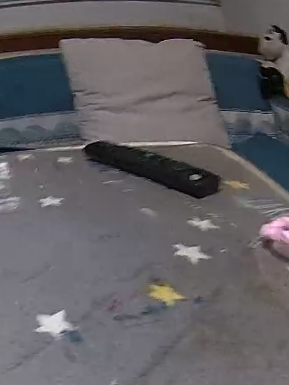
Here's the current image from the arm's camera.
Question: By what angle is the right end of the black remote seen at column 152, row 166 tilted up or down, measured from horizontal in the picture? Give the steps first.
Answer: Ends: right column 219, row 191; left column 83, row 146
Result: down by 18°

